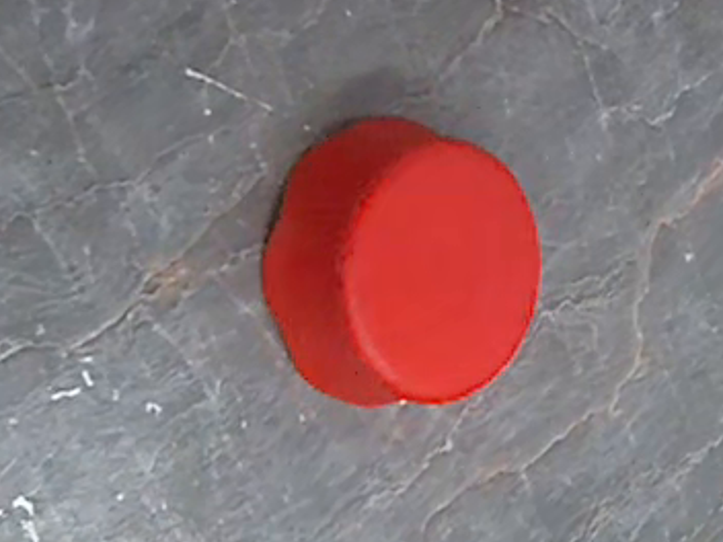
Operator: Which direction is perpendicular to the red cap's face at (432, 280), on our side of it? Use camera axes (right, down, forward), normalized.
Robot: [0.57, 0.10, -0.81]
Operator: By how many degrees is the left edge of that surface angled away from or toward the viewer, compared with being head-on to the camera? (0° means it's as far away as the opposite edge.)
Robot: 38° toward
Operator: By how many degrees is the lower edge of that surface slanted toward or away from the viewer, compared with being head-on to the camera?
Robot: 7° away
